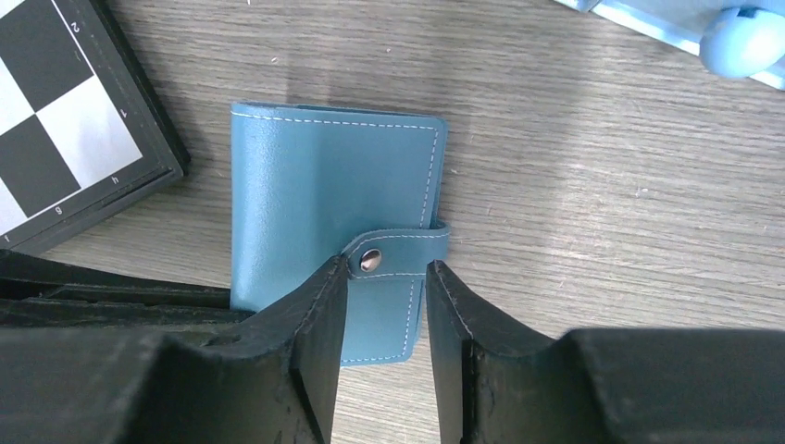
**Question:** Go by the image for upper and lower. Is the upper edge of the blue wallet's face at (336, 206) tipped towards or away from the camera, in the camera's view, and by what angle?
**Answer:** 17 degrees towards

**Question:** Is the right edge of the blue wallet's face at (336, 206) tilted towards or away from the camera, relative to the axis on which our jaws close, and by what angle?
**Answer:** 17 degrees away

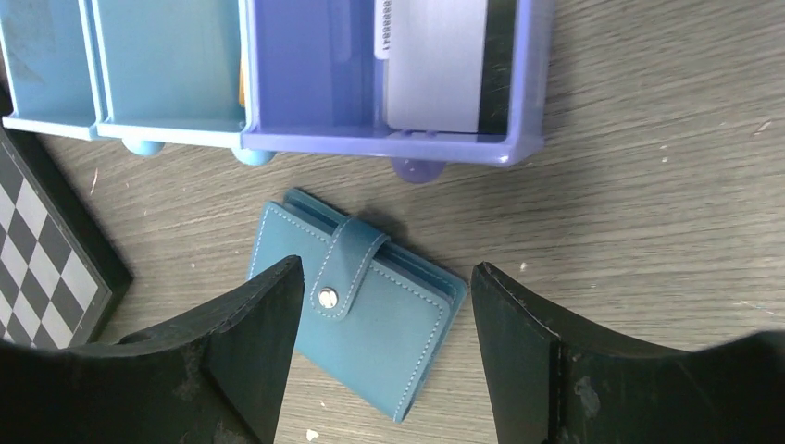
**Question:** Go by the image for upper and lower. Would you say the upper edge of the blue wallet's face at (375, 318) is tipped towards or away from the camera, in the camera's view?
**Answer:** Towards

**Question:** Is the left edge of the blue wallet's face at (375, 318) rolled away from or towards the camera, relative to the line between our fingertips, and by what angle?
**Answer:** 26 degrees away

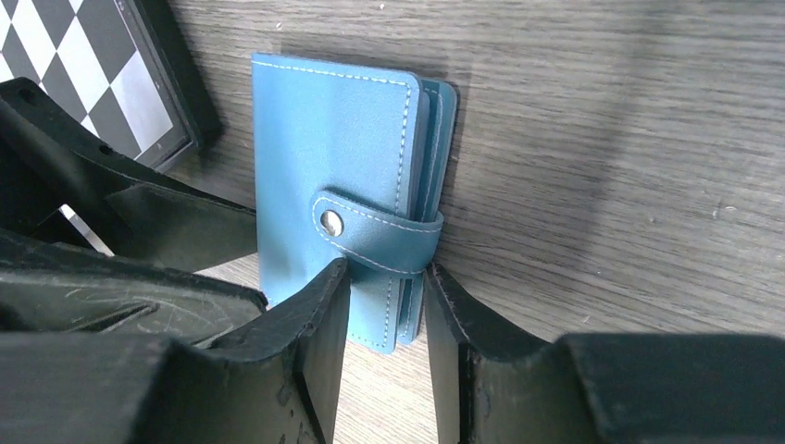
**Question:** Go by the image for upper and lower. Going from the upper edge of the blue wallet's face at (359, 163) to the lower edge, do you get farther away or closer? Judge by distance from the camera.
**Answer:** Farther away

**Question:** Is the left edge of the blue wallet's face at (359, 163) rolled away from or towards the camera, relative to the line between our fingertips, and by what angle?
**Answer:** 30 degrees away

